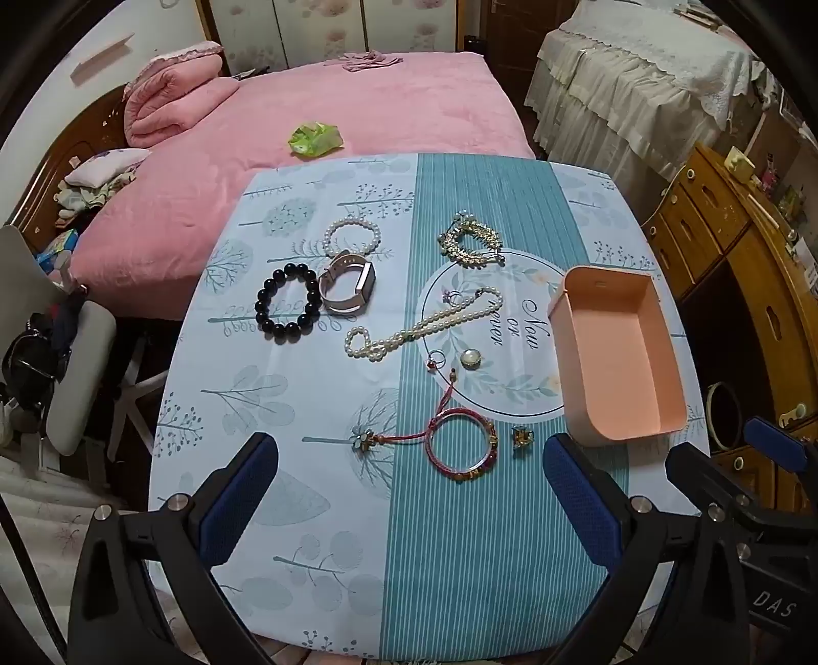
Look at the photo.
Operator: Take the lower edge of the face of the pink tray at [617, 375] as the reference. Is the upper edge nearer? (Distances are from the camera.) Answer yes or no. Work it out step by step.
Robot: Normal (right, down, forward): (-0.04, -0.46, -0.89)
Result: No.
